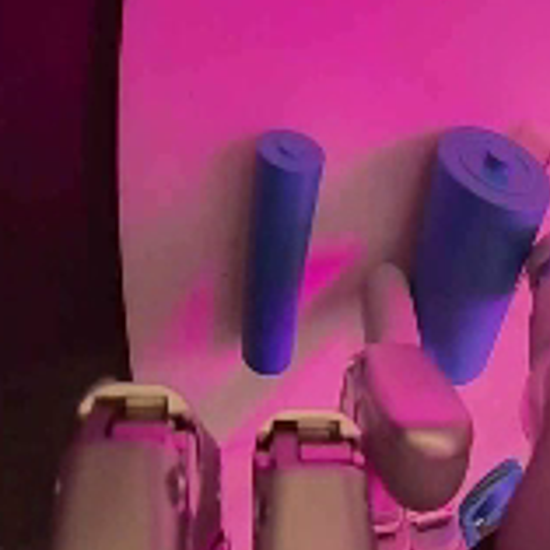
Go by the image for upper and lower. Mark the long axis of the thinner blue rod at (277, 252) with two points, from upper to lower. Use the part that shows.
(294, 131) and (265, 373)

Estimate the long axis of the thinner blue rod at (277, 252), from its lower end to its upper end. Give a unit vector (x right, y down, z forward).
x=0.11, y=-0.79, z=-0.60

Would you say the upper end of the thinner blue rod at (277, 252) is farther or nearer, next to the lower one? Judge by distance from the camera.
nearer

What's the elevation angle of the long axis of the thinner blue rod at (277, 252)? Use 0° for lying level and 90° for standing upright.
1°

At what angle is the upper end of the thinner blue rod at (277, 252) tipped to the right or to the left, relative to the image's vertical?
7° right

